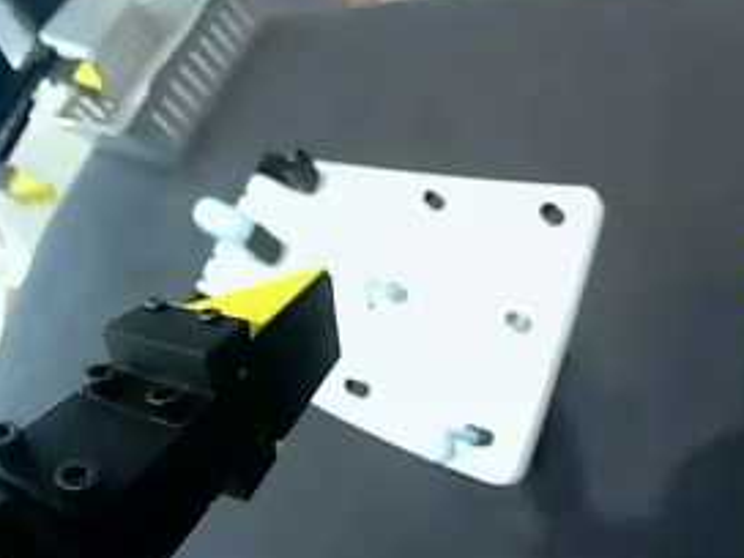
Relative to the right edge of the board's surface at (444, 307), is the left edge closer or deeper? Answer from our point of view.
Deeper
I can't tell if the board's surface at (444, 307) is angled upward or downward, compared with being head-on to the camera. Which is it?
Upward
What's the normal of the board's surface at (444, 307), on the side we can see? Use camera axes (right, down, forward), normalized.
(-0.60, -0.39, -0.70)
